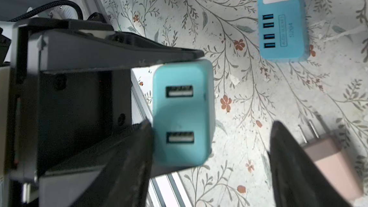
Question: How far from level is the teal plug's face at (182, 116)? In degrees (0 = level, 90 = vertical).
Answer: 29°

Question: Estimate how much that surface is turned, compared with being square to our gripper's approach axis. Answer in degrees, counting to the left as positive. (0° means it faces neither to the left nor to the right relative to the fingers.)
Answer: 7

